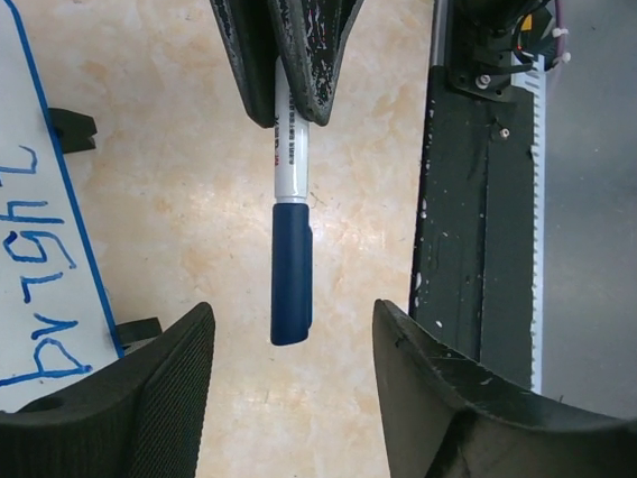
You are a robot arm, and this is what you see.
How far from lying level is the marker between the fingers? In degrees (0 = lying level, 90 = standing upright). 15°.
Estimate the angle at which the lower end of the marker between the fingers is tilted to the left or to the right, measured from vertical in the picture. 0°.
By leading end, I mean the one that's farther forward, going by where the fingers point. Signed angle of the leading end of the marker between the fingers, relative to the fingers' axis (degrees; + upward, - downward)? 43
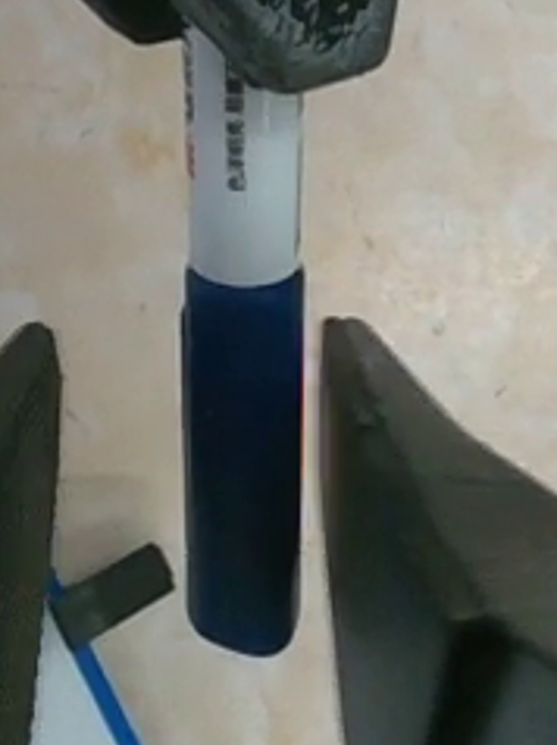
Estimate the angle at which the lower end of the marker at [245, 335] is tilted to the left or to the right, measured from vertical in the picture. 0°.
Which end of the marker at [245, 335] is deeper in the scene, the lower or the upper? Lower.
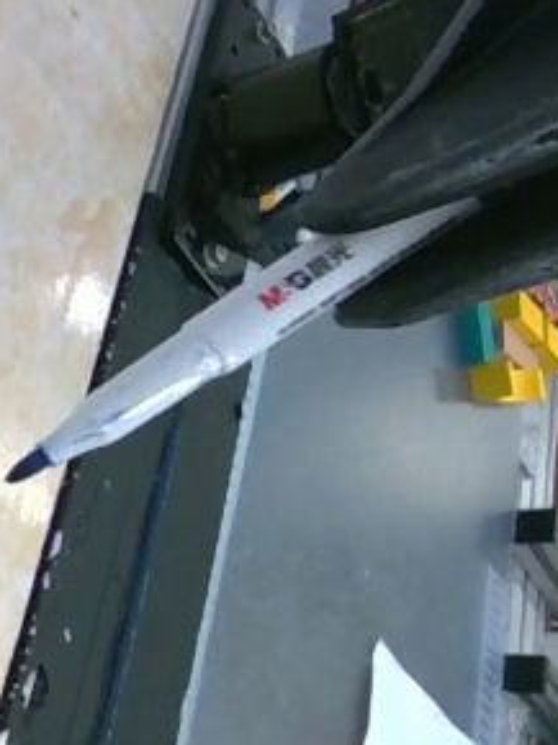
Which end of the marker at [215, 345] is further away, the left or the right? Right.
